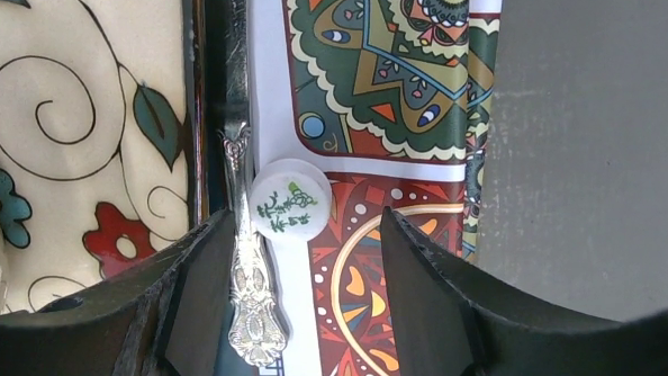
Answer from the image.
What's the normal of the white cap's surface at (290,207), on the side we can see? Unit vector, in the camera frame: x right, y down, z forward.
[-0.03, 0.36, -0.93]
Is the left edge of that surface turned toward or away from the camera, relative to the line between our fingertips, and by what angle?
4 degrees away from the camera.
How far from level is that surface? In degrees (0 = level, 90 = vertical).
3 degrees.
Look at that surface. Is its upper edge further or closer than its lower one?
Closer.
